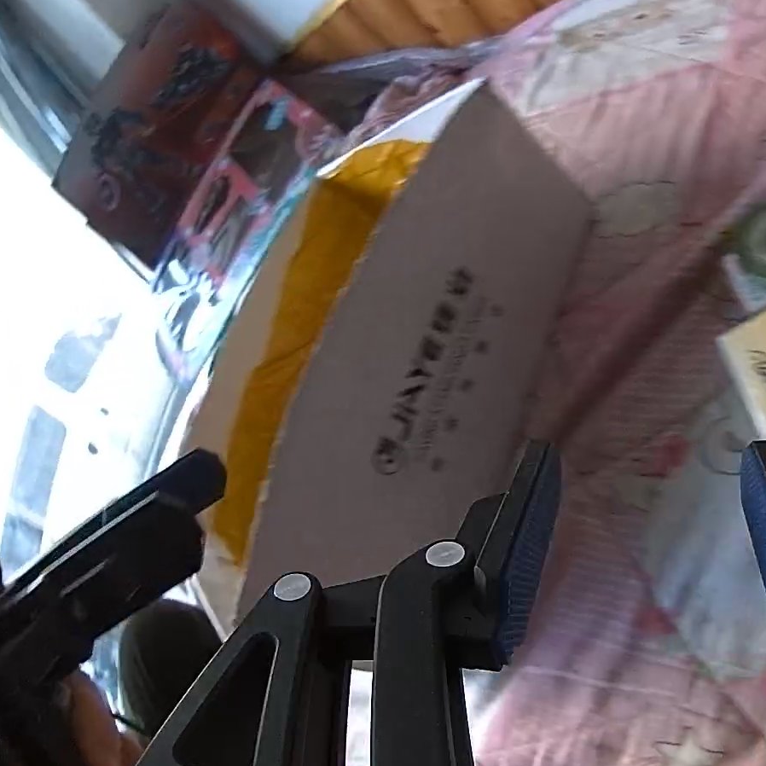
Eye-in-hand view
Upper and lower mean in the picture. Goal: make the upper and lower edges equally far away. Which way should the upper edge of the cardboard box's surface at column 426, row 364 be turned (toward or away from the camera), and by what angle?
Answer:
turn it away from the camera by 1°
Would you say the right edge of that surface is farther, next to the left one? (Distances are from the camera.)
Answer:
yes
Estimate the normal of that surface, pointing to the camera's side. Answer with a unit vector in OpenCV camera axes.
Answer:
x=0.49, y=0.05, z=-0.87
